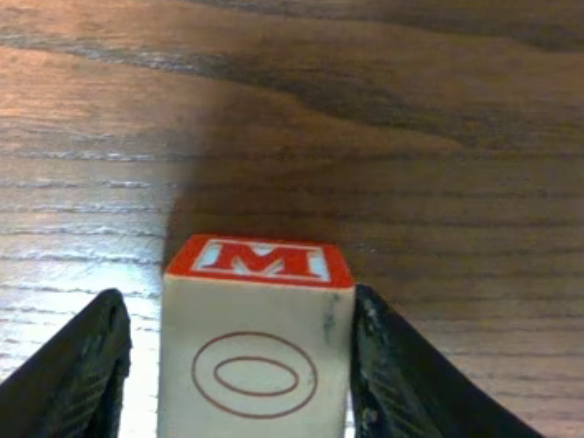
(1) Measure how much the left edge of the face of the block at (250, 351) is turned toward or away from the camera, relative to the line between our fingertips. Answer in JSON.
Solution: {"direction": "away", "degrees": 3}
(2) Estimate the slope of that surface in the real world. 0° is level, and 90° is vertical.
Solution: 3°
